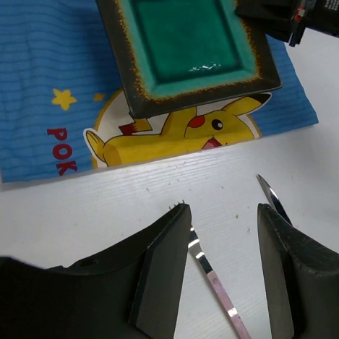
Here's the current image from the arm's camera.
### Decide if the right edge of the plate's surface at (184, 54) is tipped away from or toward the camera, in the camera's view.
away

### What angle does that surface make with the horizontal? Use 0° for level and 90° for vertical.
11 deg

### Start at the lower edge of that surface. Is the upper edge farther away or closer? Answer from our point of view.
farther away

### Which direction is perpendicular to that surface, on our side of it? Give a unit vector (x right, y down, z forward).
[0.10, -0.19, -0.98]

